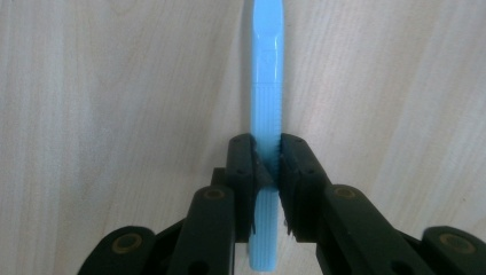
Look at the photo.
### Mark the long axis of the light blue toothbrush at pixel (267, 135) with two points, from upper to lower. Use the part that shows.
(268, 0) and (266, 270)

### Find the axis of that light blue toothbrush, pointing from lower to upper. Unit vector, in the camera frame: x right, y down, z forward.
[-0.01, -0.98, -0.18]

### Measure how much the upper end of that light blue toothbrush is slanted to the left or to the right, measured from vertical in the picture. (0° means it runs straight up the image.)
0 deg.

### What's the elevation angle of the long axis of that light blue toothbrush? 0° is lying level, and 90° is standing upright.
3 deg.

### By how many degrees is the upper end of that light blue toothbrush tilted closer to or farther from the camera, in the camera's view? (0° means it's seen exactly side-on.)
Closer to the camera by 13 deg.

